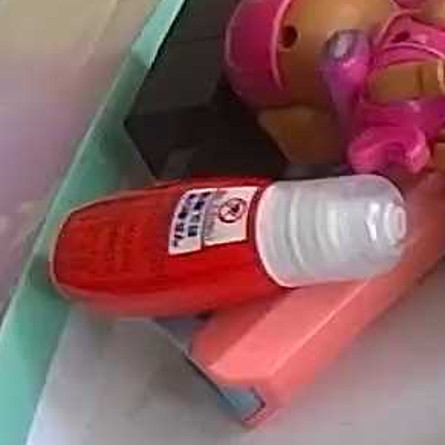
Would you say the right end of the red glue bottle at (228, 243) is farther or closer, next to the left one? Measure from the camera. closer
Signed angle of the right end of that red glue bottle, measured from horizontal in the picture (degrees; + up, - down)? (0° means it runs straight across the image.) 8
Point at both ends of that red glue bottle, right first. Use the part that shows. (407, 222) and (50, 269)
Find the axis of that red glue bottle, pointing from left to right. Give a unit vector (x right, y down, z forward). (0.87, -0.11, -0.49)
